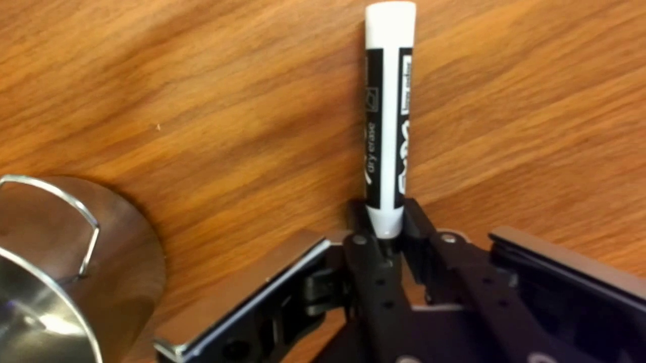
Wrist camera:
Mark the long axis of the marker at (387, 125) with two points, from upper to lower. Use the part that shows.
(391, 1) and (383, 238)
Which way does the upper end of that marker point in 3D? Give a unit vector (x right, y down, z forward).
(-0.02, -0.95, -0.32)
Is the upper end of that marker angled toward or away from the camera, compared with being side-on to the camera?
Toward
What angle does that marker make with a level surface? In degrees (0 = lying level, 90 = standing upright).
1 degree
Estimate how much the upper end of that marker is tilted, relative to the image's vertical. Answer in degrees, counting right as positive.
2
